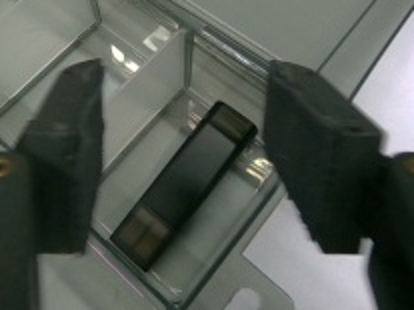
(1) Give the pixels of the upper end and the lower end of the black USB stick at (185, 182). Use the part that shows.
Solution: (240, 113) and (127, 254)
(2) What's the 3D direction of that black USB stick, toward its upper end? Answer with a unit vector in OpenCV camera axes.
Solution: [0.60, -0.75, 0.28]
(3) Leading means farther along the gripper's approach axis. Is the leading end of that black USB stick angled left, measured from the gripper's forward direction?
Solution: No.
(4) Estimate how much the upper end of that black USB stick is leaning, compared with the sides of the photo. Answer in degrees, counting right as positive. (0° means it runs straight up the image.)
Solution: 39
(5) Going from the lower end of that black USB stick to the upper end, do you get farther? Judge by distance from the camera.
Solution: Yes.
